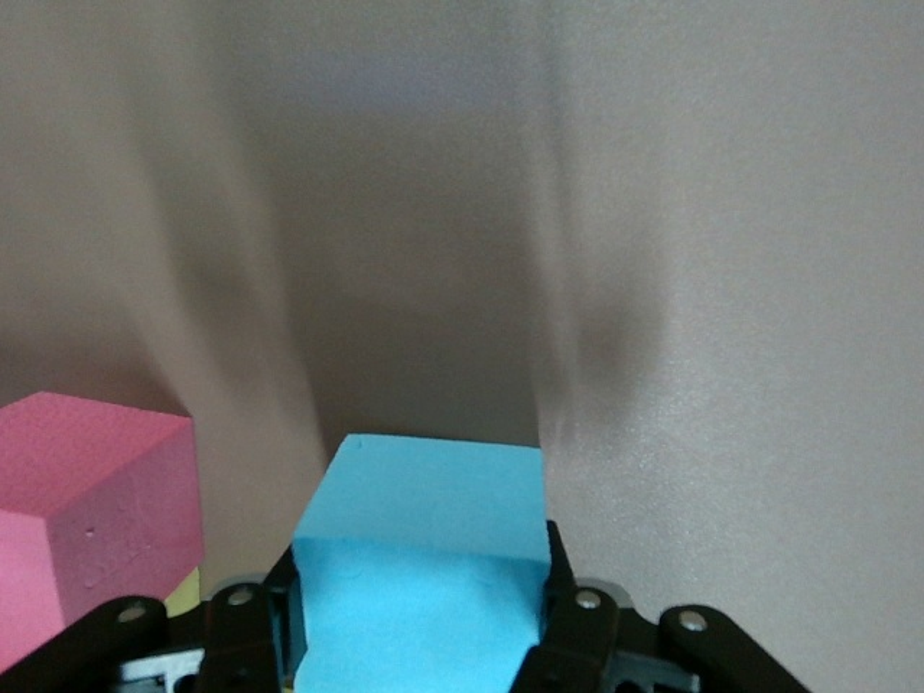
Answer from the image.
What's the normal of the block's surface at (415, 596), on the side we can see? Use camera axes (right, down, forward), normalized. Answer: x=-0.08, y=0.25, z=-0.96
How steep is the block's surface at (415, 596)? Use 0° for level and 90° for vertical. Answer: 6°
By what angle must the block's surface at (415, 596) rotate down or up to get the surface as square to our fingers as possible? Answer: Turn it up by 10°
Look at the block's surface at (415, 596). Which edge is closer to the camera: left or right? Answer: Right
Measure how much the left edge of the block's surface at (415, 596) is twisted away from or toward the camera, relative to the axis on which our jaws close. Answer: Away by 4°
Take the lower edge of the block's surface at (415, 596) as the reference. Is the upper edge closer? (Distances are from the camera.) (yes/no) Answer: Yes
